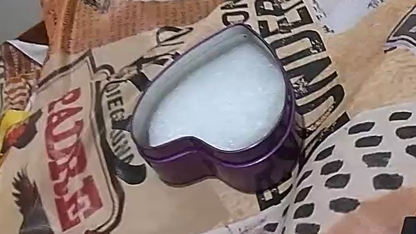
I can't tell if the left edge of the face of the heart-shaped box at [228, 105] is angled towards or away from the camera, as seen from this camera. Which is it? away
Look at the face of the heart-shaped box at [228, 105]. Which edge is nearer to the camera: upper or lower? lower
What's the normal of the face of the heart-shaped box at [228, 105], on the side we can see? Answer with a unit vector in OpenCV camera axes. (-0.41, -0.62, -0.67)
